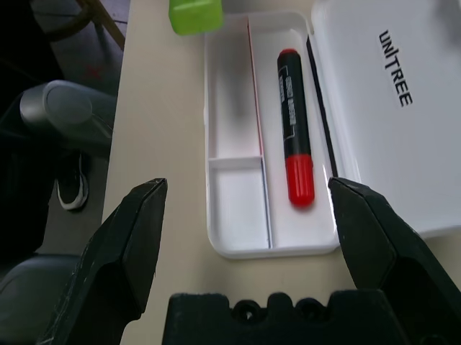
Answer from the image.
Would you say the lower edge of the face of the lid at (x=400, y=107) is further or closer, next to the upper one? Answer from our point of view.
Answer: closer
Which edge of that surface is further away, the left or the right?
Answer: left
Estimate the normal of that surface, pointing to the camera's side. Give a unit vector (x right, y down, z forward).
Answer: [-0.92, -0.13, -0.36]
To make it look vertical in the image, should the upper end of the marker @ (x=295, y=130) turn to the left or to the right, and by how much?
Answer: turn it right by 5°
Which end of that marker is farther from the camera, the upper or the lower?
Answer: upper
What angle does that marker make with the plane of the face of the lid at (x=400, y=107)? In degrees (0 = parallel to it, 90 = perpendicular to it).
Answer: 0°
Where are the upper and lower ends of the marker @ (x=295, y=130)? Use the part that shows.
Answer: (x=288, y=48) and (x=301, y=207)
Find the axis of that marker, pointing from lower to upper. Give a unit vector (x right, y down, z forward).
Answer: [0.00, -0.94, 0.34]
